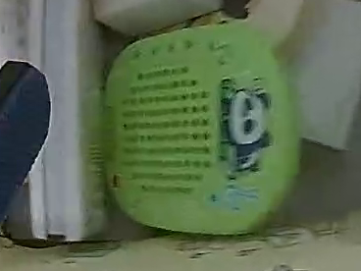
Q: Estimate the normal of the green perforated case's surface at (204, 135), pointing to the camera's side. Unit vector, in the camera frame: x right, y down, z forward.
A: [-0.70, 0.01, -0.72]
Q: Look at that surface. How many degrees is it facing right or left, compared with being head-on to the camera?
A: 42° left
